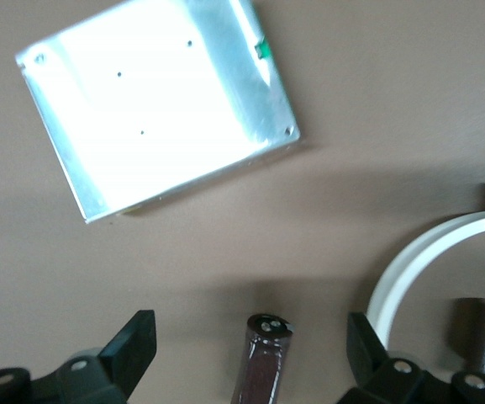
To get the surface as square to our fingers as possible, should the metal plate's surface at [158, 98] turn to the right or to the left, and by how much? turn it 4° to the right
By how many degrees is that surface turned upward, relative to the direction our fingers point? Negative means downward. -1
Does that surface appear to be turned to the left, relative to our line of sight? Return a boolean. true
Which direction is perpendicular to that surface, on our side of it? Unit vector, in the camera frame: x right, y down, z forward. [-0.16, 0.10, -0.98]
